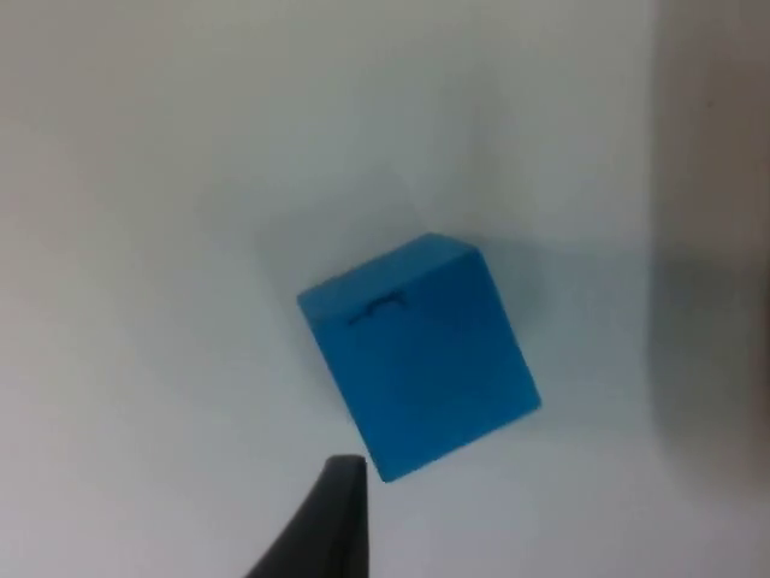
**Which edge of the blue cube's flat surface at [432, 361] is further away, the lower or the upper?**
Lower.

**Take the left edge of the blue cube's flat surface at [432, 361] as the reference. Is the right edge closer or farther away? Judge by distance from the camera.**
Farther away.

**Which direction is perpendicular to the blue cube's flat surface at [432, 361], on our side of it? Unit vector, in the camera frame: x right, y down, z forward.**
[0.19, 0.11, -0.98]

